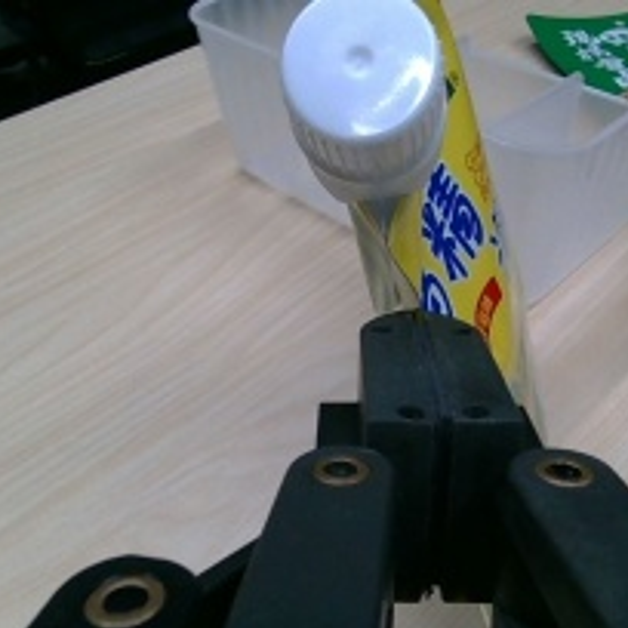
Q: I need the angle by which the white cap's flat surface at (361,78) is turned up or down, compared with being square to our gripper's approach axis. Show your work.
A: Normal (right, down, forward): x=-0.12, y=-0.15, z=-0.98
Fingers: x=0.08, y=-0.22, z=0.97
Result: up by 21 degrees
